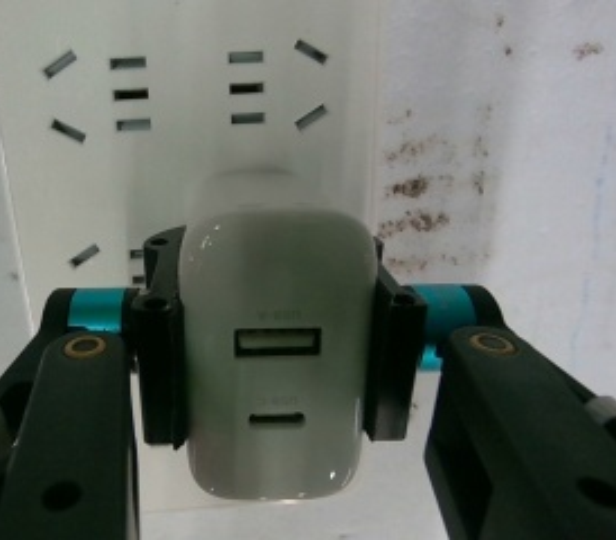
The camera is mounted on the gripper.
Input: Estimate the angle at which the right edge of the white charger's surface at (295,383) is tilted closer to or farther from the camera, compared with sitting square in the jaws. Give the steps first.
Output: Normal (right, down, forward): (0.19, 0.22, -0.96)
Line between the fingertips: (0.98, 0.01, 0.20)
Result: 0°.
